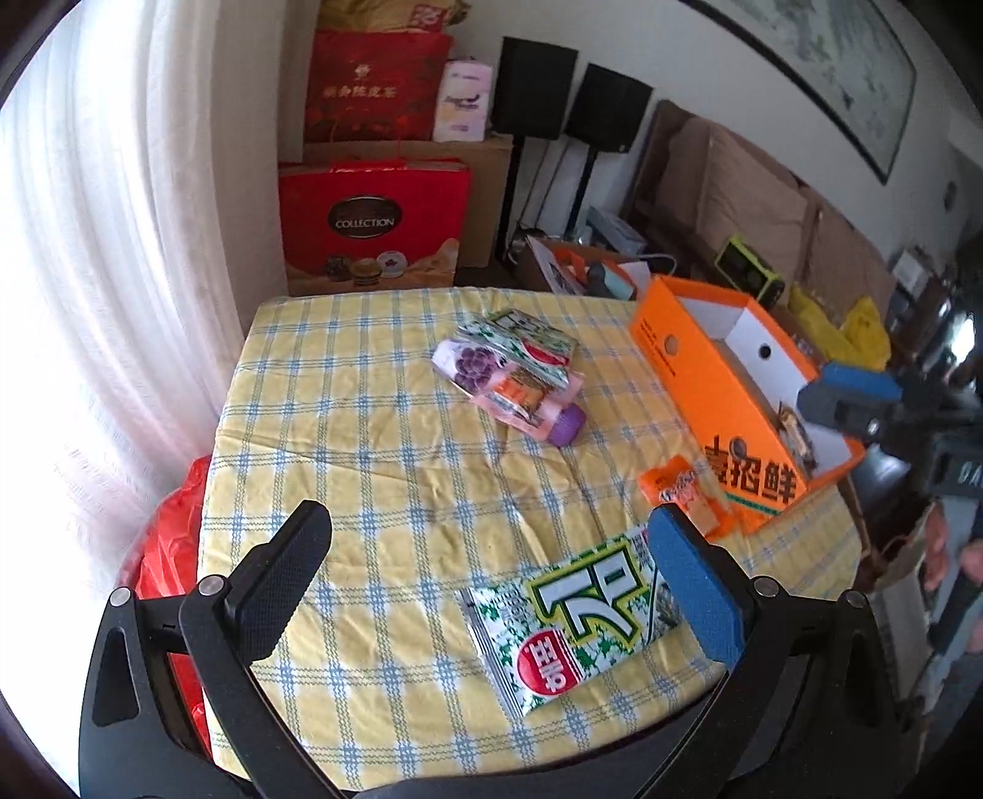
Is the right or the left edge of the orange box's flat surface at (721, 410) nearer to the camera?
Right.
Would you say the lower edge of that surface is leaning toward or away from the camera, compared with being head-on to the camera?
Away.
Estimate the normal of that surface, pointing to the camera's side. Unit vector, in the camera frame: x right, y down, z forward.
[-0.96, 0.09, -0.25]
